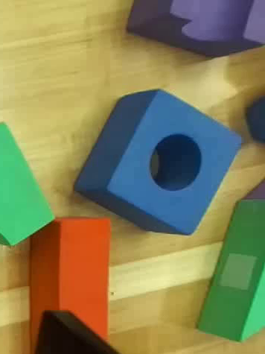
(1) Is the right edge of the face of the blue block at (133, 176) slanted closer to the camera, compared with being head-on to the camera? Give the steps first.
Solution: Normal (right, down, forward): (0.62, -0.01, -0.78)
Result: no
